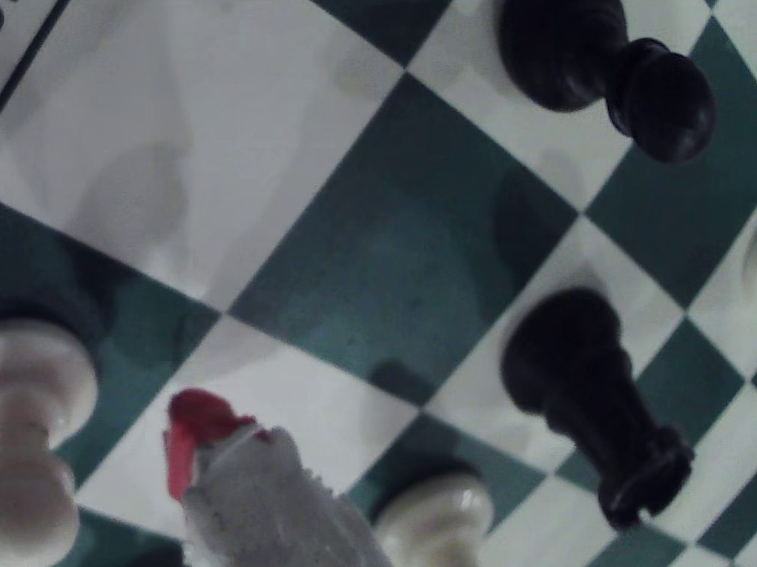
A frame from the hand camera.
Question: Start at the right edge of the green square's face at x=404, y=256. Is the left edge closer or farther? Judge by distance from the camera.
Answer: Closer.

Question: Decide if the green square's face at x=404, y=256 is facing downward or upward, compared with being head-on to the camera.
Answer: Down.

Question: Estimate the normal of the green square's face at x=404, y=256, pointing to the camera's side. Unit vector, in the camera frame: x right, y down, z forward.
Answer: (0.33, 0.55, -0.77)

